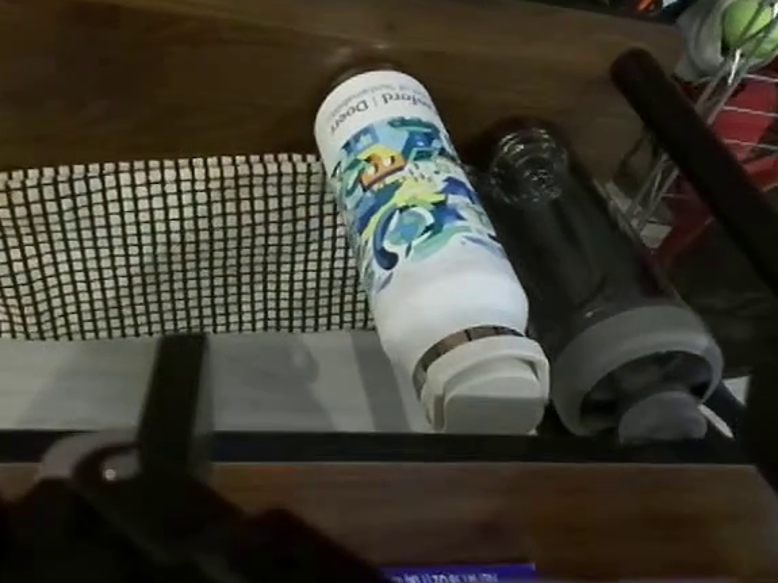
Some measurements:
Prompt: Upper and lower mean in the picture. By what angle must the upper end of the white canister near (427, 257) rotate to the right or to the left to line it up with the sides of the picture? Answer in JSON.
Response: {"turn": "right", "degrees": 23}

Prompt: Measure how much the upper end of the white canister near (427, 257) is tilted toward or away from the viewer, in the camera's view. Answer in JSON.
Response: {"direction": "away", "degrees": 42}

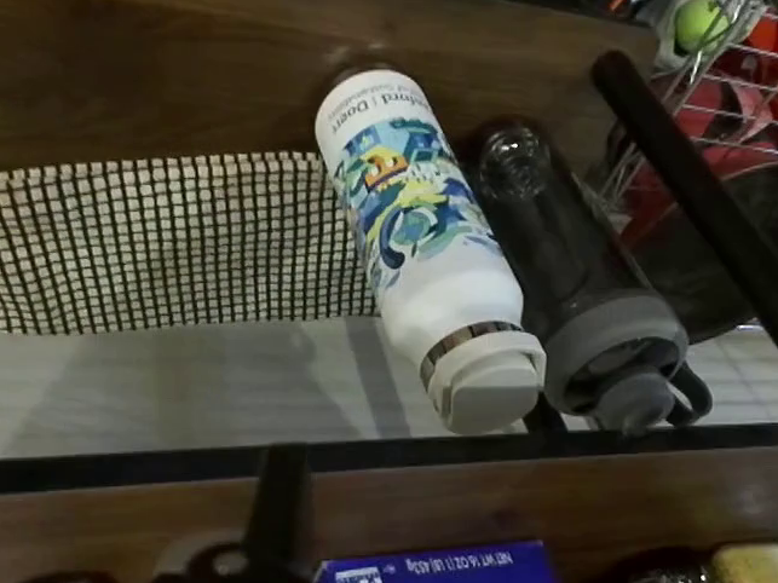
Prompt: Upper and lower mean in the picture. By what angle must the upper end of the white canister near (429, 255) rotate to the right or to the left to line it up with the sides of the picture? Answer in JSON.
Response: {"turn": "right", "degrees": 22}

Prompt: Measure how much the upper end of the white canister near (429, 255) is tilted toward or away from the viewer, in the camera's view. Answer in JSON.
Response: {"direction": "away", "degrees": 40}

